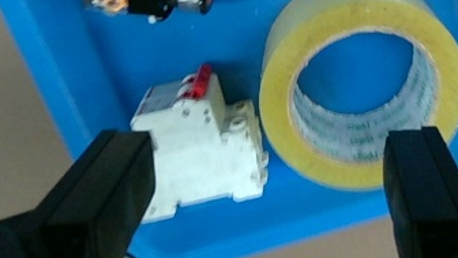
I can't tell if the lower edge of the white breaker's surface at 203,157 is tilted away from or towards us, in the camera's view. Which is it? Away.
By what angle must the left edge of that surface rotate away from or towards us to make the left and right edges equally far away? Turn it 6 degrees towards us.
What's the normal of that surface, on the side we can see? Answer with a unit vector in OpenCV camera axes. [-0.04, 0.52, -0.85]
